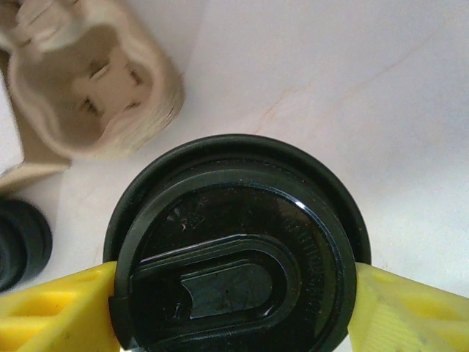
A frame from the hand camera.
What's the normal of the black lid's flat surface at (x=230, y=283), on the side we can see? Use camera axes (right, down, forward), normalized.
(0.00, 0.08, -1.00)
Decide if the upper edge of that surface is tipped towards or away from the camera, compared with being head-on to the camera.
towards the camera
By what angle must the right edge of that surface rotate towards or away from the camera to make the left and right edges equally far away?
turn it 1° away from the camera
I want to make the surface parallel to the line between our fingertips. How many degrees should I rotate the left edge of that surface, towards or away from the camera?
0°
